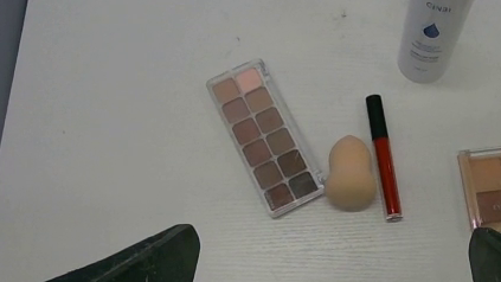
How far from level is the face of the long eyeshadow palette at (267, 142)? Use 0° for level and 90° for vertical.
0 deg
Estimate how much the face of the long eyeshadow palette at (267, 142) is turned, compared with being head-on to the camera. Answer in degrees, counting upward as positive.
20
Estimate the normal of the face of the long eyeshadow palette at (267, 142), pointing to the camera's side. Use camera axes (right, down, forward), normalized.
[-0.21, -0.34, -0.91]
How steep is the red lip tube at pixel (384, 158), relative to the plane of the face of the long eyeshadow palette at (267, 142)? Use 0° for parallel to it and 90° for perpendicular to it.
1 deg
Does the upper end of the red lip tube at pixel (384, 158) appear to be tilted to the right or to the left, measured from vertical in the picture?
to the left
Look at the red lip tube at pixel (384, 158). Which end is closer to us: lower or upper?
the lower end
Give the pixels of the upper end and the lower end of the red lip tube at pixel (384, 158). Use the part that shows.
(372, 95) and (396, 221)
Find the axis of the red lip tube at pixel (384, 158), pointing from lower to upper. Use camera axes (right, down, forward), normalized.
[-0.10, -0.93, 0.35]
